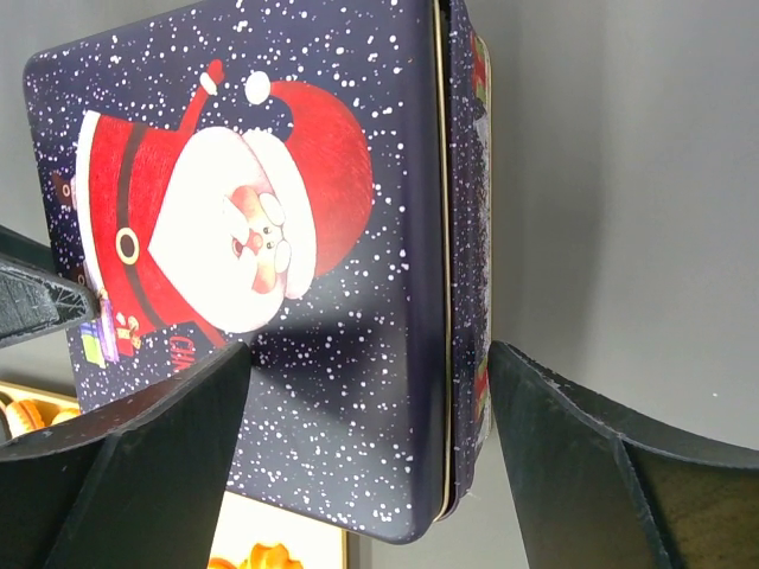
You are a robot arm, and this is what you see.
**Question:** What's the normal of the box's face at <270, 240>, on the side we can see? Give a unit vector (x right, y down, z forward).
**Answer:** x=-0.44, y=0.15, z=-0.89

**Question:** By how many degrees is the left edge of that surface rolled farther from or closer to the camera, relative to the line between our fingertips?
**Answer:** 27° farther

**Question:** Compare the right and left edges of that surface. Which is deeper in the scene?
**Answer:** Left

